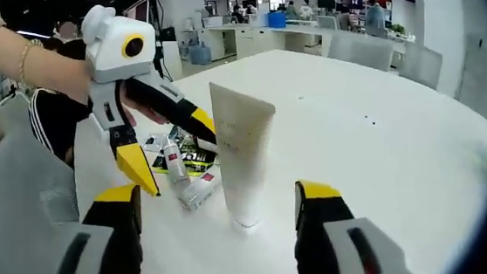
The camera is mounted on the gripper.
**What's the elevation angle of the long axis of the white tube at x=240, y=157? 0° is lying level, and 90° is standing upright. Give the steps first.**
Ends: upper x=238, y=81; lower x=240, y=231
Axis, lower to upper (right, down, forward): [-0.02, -0.84, -0.54]
Up: [-0.05, -0.79, -0.61]
Result: 85°.

